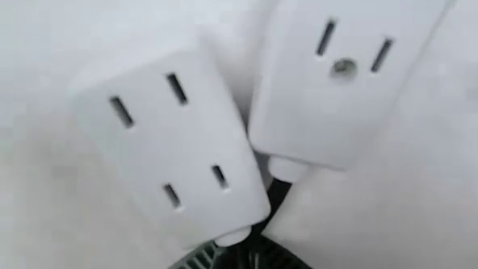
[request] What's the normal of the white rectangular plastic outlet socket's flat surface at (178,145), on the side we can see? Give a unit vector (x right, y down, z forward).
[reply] (0.14, 0.47, -0.87)
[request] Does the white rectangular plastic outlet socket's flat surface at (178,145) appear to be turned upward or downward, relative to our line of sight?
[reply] Downward.
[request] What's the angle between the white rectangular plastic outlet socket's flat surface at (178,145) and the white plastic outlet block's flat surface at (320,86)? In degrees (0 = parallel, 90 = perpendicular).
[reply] 11°.
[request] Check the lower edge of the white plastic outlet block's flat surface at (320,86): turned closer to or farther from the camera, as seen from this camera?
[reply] Farther from the camera.
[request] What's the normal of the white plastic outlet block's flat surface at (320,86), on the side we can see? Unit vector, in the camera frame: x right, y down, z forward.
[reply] (-0.05, 0.48, -0.88)
